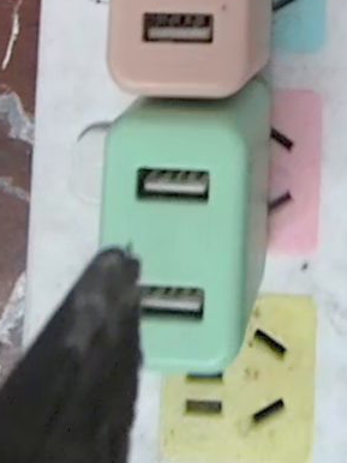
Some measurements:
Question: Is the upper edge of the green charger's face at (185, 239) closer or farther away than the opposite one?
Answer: Closer

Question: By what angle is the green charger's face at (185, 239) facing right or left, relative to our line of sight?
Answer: 10 deg left

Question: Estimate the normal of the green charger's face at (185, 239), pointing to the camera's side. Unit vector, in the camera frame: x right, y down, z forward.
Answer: x=-0.18, y=0.34, z=-0.92

